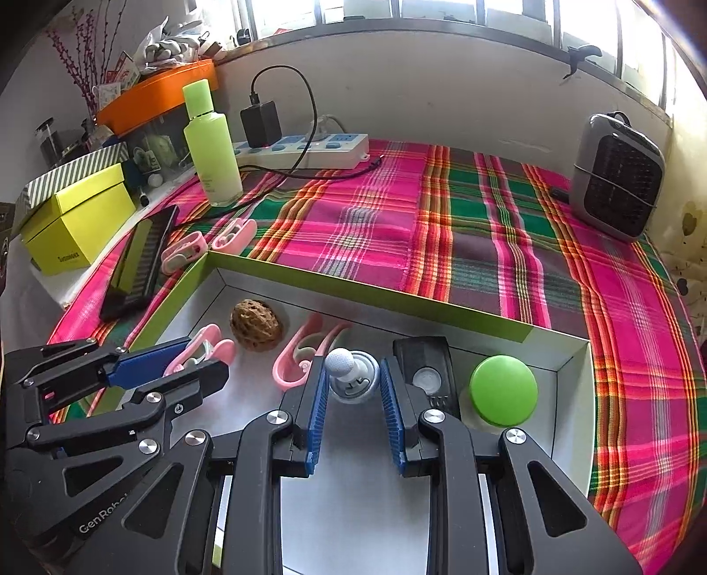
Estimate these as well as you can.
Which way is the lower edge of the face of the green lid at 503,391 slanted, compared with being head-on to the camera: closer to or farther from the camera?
closer
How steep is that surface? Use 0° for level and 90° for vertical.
3 degrees
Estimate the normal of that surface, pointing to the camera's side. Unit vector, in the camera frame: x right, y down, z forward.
[-0.12, -0.63, -0.77]
